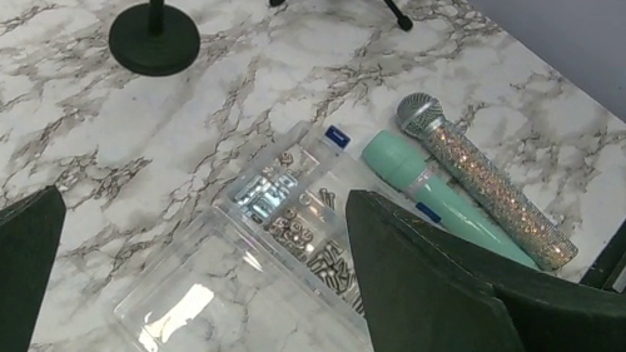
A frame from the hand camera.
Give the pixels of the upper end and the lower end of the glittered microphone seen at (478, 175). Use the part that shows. (403, 99) and (565, 264)
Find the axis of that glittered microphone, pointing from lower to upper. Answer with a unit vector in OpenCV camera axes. (-0.64, -0.75, 0.15)
